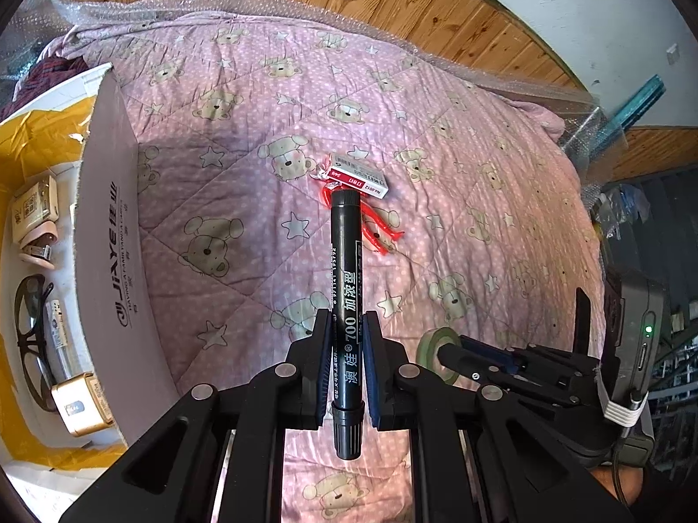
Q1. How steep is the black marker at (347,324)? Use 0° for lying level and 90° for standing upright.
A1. 10°

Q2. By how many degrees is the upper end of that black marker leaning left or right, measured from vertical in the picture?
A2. 0°

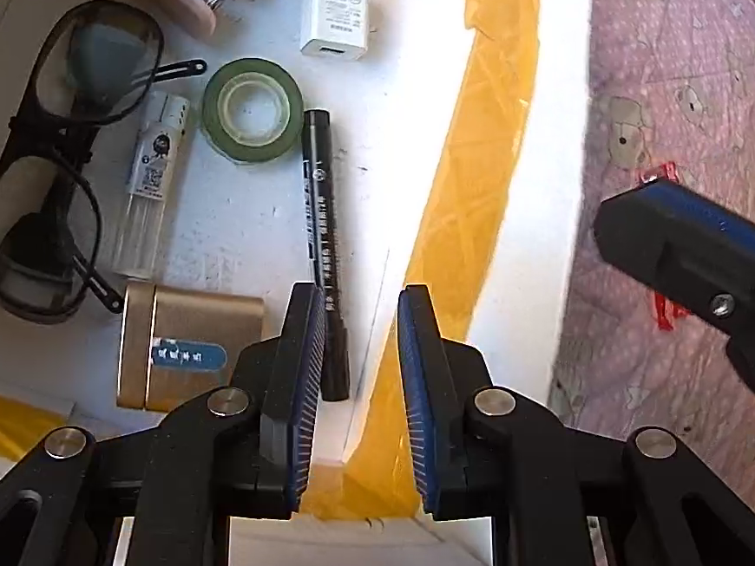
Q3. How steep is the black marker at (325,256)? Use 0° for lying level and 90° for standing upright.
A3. 1°

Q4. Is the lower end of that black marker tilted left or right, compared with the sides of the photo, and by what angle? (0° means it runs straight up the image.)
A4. 6° right

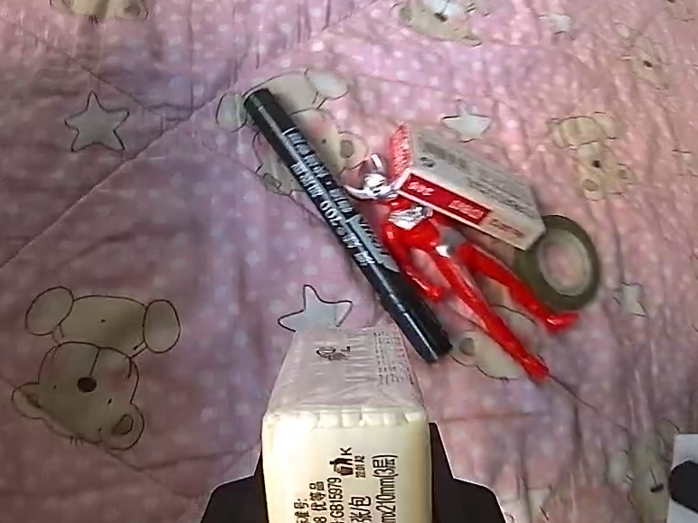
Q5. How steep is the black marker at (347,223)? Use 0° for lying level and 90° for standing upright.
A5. 0°

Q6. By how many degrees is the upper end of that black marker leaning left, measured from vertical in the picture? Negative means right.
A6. 35

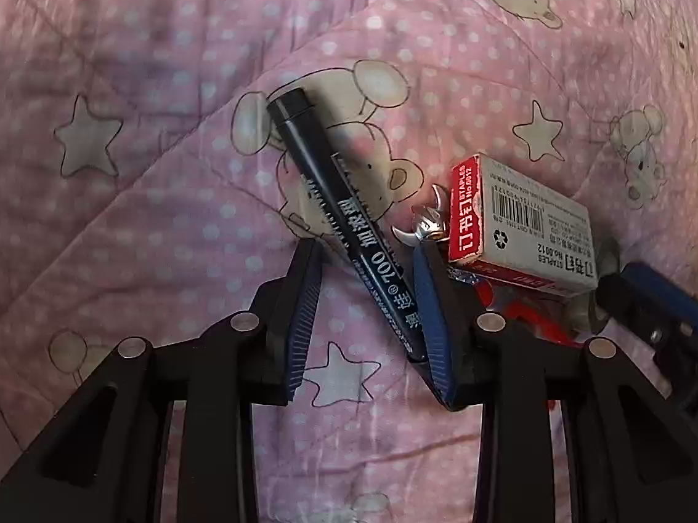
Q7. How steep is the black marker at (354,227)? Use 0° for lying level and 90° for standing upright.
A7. 4°

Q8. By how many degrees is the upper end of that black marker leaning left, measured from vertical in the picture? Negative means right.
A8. 30

